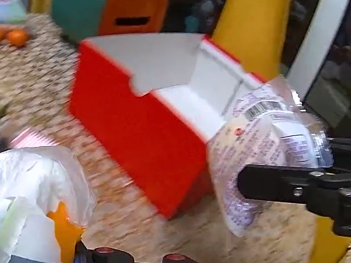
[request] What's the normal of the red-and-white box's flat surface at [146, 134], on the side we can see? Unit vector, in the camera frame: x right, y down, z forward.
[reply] x=-0.60, y=0.21, z=-0.77
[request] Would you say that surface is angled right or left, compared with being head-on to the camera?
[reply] left
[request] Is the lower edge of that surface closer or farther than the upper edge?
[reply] farther
